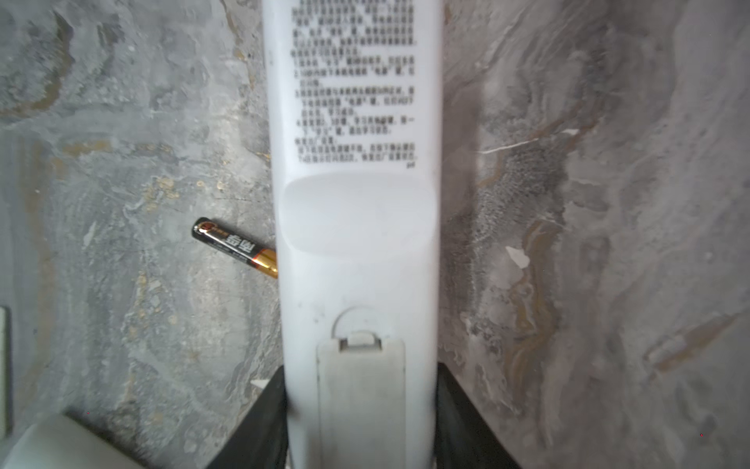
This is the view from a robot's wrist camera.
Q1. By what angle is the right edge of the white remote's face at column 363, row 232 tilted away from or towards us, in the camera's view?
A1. 3 deg away from us

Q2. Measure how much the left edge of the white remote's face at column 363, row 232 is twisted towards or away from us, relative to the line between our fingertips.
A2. 1 deg towards us

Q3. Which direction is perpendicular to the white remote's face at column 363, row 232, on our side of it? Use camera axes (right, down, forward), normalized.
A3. x=0.09, y=0.11, z=-0.99

